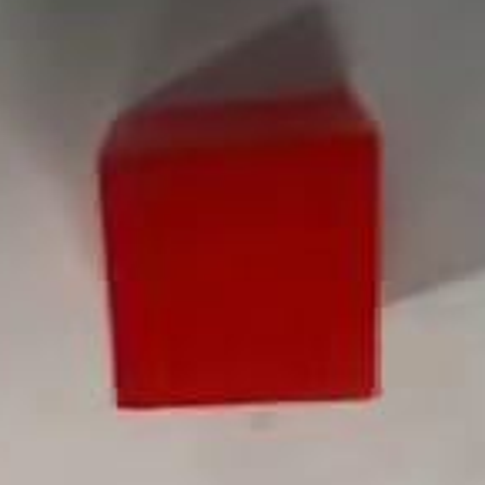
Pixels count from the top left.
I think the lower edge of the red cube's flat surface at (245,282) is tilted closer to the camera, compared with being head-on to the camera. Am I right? no
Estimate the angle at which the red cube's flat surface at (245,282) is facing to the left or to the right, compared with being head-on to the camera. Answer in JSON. {"direction": "right", "degrees": 2}
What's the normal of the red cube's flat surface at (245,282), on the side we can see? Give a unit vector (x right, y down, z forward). x=0.03, y=0.23, z=-0.97
